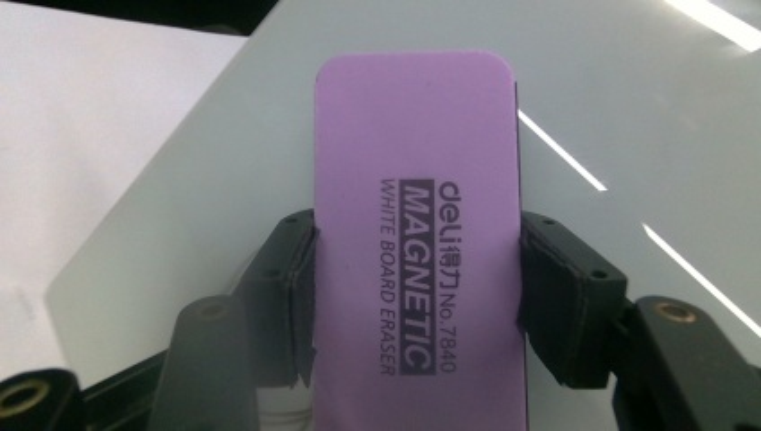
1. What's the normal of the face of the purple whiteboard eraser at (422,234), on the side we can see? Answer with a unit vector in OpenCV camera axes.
[-0.03, -0.05, -1.00]
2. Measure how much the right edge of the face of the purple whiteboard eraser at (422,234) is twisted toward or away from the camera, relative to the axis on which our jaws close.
Toward by 2°.
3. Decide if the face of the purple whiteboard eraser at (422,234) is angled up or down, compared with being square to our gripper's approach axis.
Up.
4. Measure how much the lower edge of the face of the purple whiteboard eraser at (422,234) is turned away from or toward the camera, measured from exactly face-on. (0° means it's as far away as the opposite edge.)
0°.
